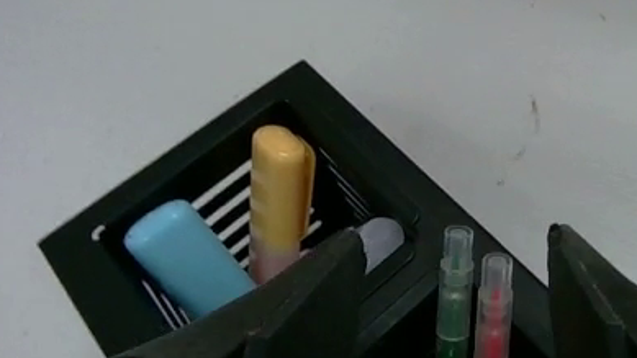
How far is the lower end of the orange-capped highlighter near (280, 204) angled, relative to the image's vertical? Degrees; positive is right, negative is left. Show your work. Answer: Ends: lower (273, 283); upper (287, 127)
Result: -5
